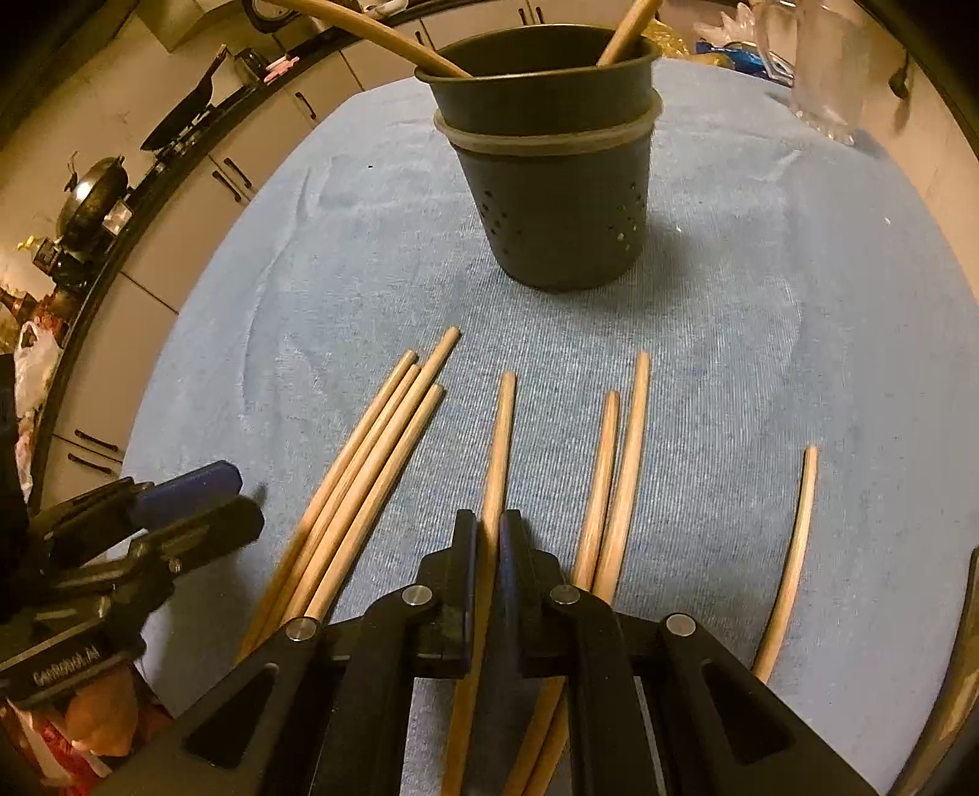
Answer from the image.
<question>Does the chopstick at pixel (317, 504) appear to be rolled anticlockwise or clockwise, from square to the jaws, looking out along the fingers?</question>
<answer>Clockwise</answer>
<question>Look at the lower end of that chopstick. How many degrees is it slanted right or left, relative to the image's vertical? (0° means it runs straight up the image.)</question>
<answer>Left by 29°</answer>
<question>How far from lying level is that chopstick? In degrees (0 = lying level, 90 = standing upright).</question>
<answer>1°</answer>
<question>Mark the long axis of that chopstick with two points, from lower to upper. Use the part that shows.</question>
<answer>(239, 663) and (412, 350)</answer>
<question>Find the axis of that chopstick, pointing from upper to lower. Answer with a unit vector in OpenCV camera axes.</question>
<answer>(-0.50, 0.83, -0.25)</answer>
